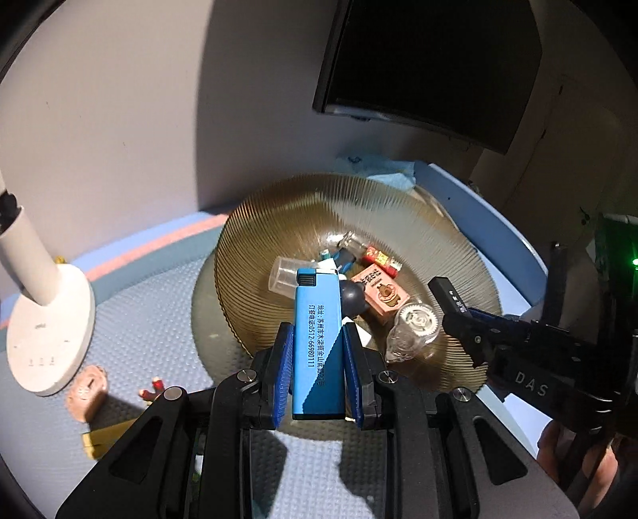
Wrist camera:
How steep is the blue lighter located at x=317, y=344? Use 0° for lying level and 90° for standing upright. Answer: 0°
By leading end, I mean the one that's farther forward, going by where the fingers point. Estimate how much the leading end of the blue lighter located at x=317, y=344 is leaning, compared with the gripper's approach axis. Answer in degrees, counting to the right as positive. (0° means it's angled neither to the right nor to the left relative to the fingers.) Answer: 0
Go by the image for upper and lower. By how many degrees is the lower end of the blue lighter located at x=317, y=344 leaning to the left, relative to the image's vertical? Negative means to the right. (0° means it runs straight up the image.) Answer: -1
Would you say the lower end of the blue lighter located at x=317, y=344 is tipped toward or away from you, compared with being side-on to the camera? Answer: toward
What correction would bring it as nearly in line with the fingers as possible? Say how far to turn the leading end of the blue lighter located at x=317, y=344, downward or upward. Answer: turn it 35° down
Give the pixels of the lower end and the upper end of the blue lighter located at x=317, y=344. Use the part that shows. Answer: x=318, y=419 and x=316, y=268
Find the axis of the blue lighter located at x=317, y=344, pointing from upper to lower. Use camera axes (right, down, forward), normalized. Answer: [0.02, 0.75, -0.67]
